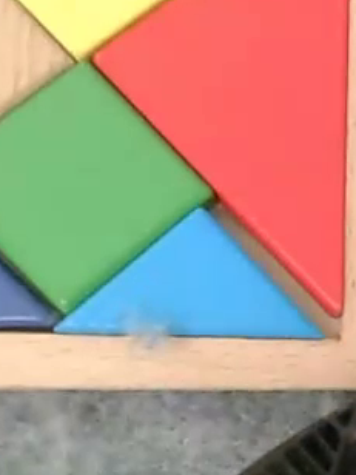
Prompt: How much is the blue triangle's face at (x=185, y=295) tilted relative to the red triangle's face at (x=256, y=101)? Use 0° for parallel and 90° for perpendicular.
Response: 1°

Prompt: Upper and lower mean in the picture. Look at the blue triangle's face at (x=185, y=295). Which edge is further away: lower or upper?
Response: the upper edge

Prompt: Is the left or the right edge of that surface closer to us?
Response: the right edge

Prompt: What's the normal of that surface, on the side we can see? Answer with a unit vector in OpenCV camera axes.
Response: (-0.15, -0.23, -0.96)

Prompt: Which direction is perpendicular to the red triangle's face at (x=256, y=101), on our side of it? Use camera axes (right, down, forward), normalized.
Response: (-0.15, -0.21, -0.97)

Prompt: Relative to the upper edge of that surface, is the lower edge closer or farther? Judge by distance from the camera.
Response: closer

